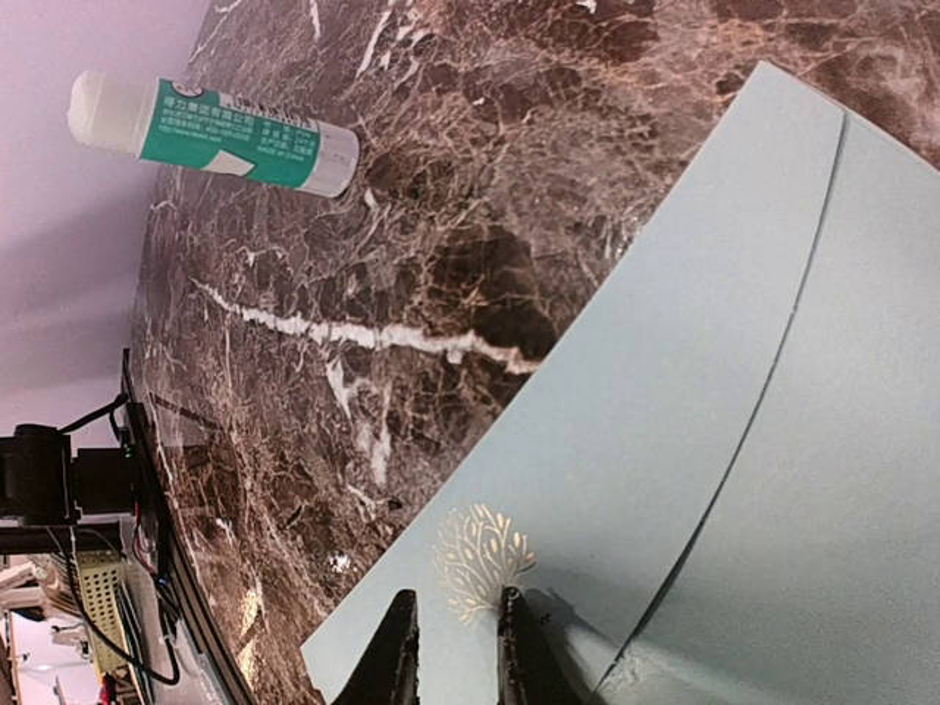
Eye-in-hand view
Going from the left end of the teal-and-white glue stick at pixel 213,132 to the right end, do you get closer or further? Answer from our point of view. Further
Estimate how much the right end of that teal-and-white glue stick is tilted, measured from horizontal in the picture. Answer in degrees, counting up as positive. -12
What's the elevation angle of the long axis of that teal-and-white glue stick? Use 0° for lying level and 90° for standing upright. 89°
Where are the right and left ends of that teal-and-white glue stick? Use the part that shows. 355,167 and 68,105
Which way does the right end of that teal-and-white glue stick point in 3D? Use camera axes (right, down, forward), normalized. [0.71, 0.04, 0.70]
